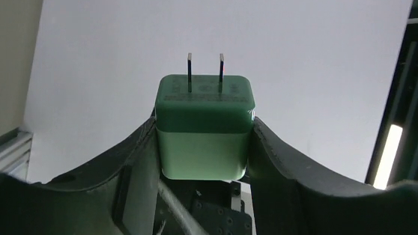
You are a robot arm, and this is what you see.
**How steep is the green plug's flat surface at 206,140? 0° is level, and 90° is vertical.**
89 deg

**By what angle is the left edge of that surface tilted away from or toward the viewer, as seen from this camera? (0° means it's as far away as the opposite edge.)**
0 deg

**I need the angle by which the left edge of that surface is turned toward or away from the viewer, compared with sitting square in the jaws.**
0 deg

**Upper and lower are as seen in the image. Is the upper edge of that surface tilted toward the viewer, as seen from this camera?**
yes

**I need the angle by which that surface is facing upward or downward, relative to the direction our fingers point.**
16 deg up

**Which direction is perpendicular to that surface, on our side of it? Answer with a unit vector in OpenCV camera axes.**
[0.01, 0.64, -0.76]

